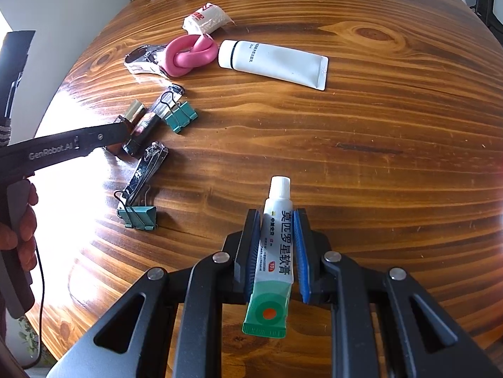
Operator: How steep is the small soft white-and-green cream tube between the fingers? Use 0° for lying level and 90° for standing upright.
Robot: 23 degrees
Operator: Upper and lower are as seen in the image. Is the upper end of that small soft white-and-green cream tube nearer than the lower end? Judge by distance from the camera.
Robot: nope
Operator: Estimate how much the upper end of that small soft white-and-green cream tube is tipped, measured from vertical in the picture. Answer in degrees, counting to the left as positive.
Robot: -5
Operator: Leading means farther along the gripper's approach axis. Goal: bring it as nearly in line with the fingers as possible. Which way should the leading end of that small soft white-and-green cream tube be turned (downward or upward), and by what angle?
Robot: turn it down by 29 degrees
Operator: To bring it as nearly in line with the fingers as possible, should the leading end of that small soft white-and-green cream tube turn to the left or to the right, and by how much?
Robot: turn it left by 5 degrees
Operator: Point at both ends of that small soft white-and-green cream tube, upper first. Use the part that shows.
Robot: 281,176 and 266,337
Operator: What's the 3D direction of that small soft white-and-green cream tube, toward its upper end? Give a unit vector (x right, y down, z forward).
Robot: (0.15, -0.78, 0.61)
